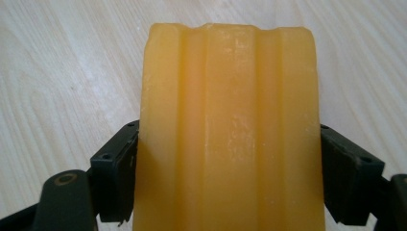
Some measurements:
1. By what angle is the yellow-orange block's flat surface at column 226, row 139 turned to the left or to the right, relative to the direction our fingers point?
0 deg
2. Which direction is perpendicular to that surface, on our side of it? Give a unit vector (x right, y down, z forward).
x=0.01, y=-0.14, z=-0.99
